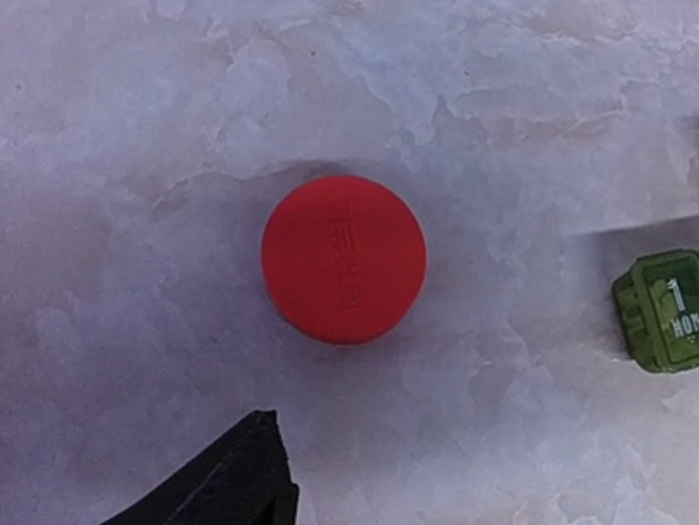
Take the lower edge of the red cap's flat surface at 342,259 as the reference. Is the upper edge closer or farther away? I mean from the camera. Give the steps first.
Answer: Normal (right, down, forward): x=0.05, y=-0.23, z=-0.97
Result: Farther away.
